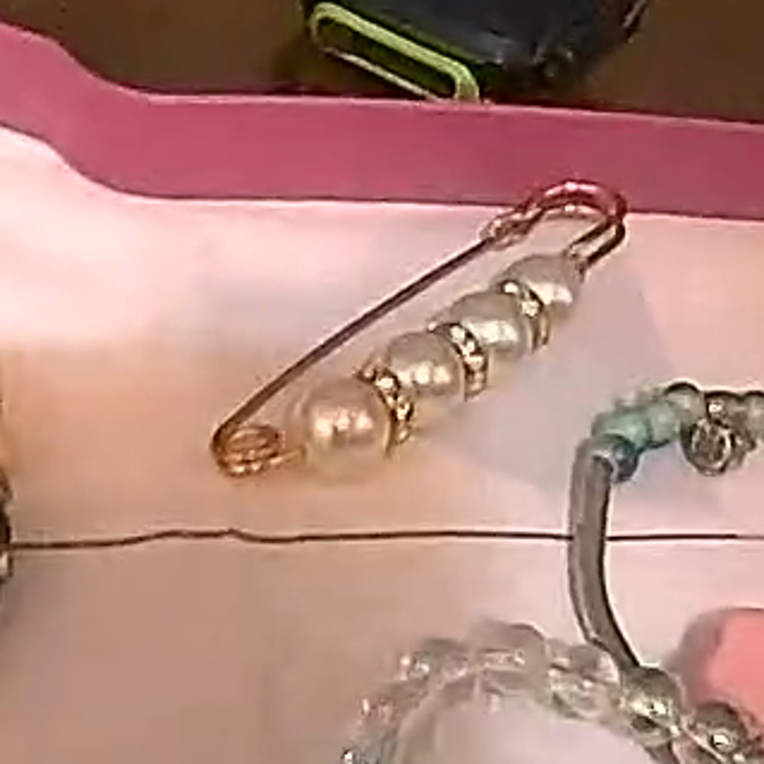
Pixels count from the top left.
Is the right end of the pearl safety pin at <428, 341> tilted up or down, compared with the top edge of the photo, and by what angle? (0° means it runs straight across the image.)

Up by 36°

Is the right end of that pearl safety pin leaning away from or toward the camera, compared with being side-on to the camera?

Away from the camera

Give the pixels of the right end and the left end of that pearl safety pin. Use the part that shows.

<623, 200> and <233, 486>

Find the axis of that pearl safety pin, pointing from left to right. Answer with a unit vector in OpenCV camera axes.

x=0.64, y=-0.48, z=0.60

